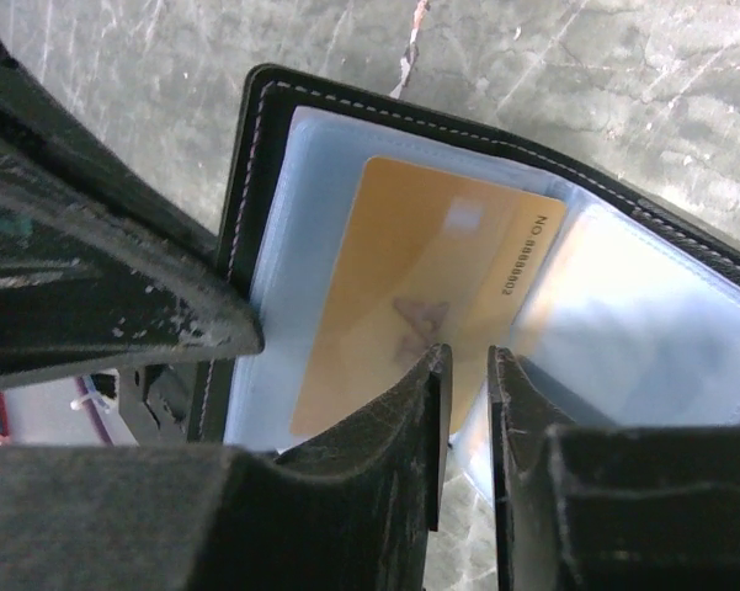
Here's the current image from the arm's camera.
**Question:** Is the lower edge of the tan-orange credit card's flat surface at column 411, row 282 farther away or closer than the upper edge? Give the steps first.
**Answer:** Normal (right, down, forward): [0.22, 0.55, -0.81]
Result: farther away

